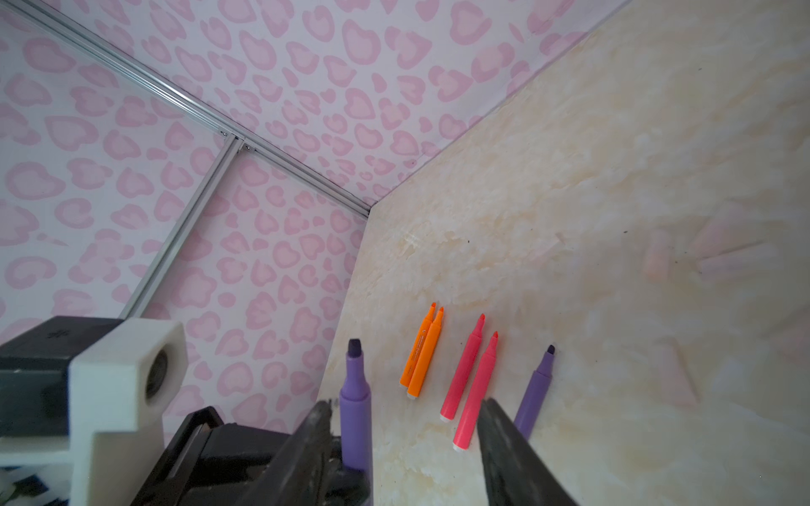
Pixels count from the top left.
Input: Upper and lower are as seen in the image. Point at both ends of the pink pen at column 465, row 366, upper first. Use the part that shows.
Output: column 484, row 314 and column 444, row 421
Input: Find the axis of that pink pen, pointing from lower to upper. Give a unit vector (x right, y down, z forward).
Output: [0.40, -0.91, 0.13]
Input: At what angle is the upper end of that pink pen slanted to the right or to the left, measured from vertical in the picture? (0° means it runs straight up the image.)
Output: right by 20 deg
